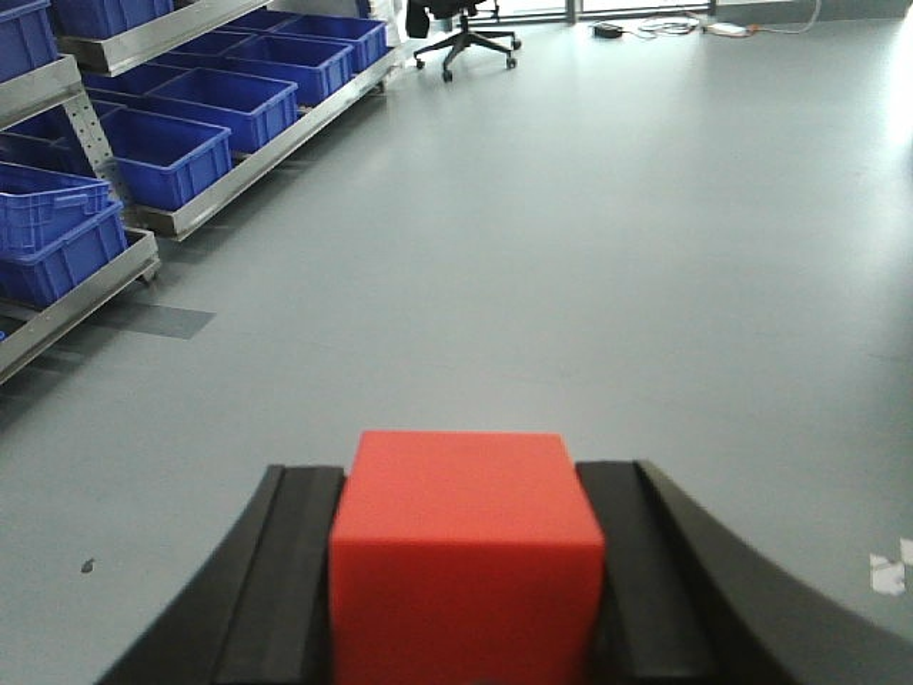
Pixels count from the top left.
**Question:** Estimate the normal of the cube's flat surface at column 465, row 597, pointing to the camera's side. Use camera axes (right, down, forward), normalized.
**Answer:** x=0.03, y=0.38, z=-0.92

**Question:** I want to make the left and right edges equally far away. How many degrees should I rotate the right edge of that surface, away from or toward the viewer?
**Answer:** Turn it 3 degrees toward the viewer.

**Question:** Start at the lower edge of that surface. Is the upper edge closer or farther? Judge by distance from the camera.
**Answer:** Closer.

